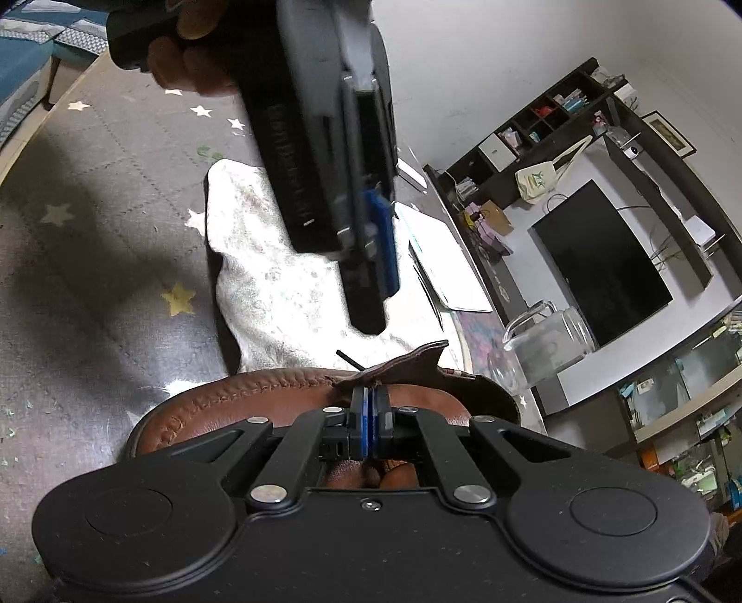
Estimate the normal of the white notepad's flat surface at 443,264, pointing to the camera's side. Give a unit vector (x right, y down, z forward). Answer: x=0.66, y=-0.51, z=-0.55
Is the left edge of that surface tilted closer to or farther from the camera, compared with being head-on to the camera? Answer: Closer
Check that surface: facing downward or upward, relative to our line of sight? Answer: Up
